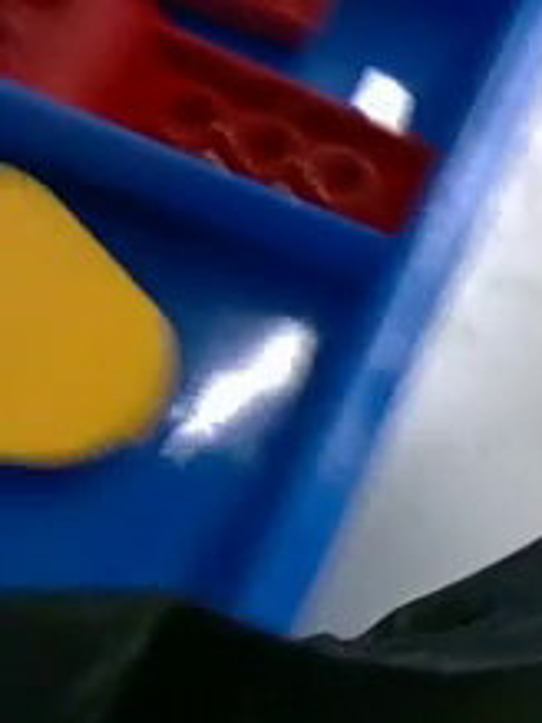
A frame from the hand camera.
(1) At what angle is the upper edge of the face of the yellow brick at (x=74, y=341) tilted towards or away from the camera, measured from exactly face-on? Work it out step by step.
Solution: Normal (right, down, forward): x=0.06, y=-0.11, z=-0.99
Result: away by 7 degrees
